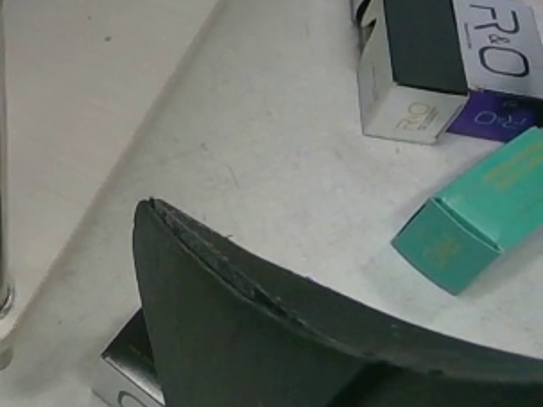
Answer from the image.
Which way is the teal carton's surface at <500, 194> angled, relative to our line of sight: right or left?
right
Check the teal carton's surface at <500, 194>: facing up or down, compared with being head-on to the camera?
up
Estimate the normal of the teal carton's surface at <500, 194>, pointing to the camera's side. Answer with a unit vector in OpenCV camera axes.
x=0.30, y=-0.52, z=-0.80
